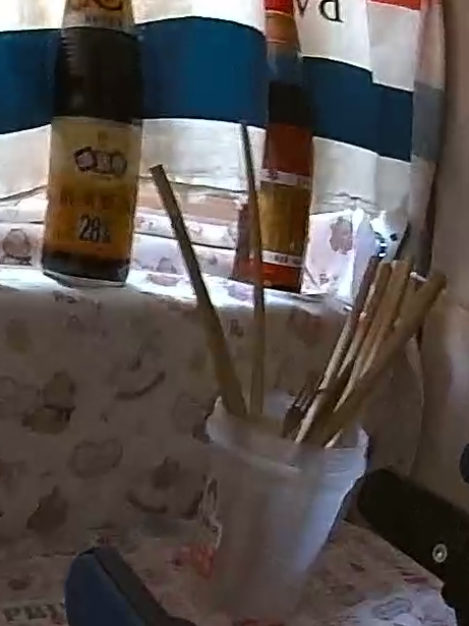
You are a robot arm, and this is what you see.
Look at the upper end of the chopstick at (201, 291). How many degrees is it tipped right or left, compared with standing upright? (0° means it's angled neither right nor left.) 27° left
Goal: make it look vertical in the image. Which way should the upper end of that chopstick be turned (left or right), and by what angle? turn it 18° right
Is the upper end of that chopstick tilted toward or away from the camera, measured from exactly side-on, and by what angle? 11° toward
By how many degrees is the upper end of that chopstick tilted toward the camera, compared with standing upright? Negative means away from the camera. 6
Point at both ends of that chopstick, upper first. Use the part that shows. (155, 166) and (236, 420)
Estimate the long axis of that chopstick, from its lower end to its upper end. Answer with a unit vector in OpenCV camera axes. (-0.29, -0.93, -0.23)
